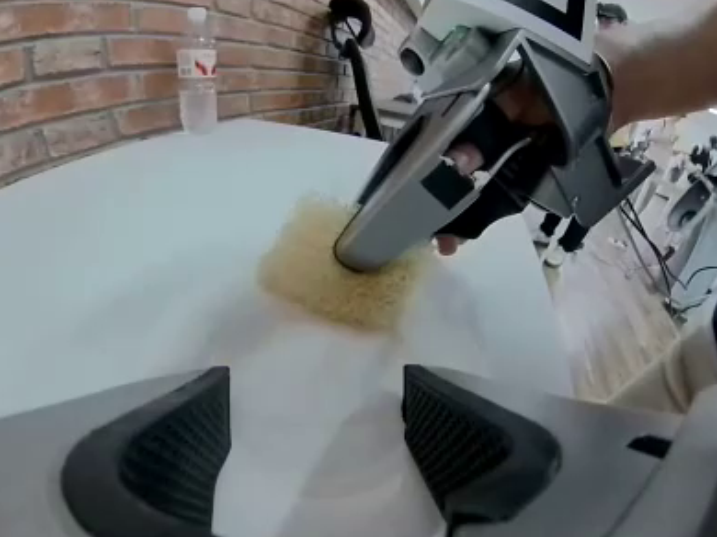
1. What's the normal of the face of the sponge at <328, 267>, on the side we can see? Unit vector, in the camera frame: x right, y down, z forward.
[0.08, 0.02, -1.00]
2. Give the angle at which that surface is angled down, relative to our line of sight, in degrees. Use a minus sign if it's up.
1
